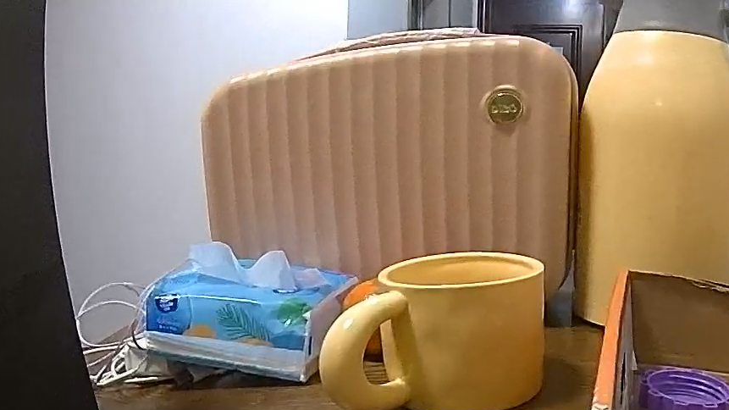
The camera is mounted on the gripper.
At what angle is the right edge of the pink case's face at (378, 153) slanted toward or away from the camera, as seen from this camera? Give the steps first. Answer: Normal (right, down, forward): [-0.32, 0.10, -0.94]
Result: 18 deg toward the camera
